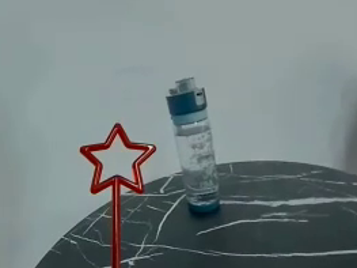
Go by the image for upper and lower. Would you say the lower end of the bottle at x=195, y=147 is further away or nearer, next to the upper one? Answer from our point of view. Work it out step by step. Ends: lower x=204, y=212; upper x=181, y=79
Axis, upper to lower (right, down, forward): [0.21, 0.95, 0.23]
Result: further away
